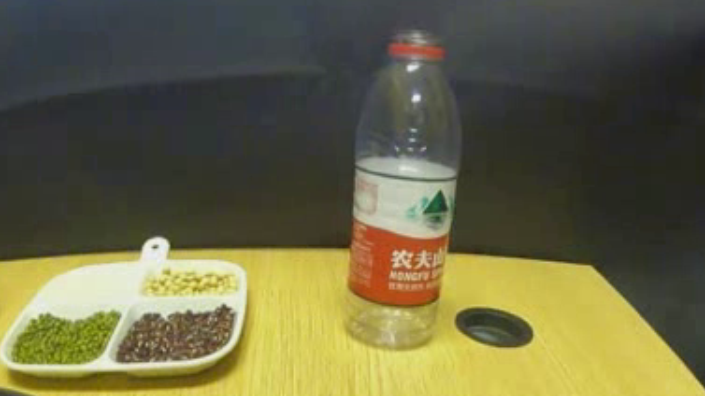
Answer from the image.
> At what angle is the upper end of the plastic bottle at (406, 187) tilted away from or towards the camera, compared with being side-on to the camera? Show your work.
Ends: upper (416, 30); lower (386, 347)
Axis, lower to upper (right, down, forward): x=0.08, y=-0.99, z=-0.12
Result: Towards by 6 degrees
